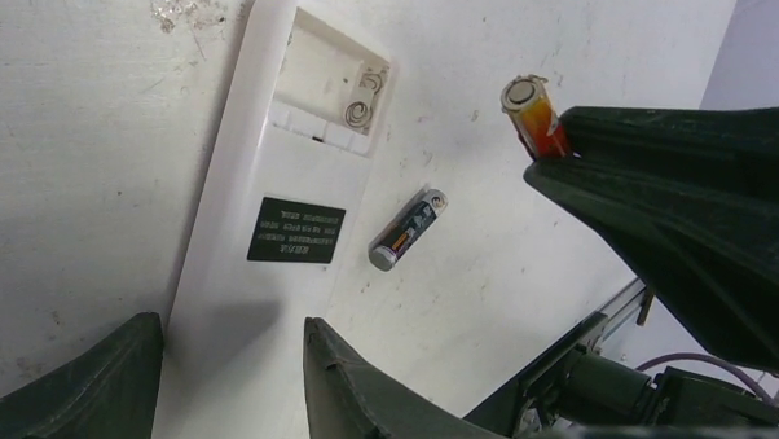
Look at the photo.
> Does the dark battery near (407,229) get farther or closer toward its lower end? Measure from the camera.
Closer.
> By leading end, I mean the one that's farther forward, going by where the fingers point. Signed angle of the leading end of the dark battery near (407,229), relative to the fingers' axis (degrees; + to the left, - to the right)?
-42
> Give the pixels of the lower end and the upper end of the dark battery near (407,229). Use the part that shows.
(374,264) and (441,192)
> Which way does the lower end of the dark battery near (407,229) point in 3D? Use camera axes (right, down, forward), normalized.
(-0.55, 0.59, -0.58)
